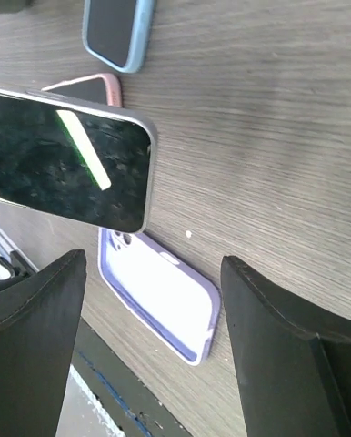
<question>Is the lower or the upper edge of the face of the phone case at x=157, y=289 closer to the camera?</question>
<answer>upper</answer>
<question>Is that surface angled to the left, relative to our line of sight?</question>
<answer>yep</answer>
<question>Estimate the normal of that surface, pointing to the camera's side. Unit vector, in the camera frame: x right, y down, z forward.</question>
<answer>[-0.75, 0.18, -0.64]</answer>
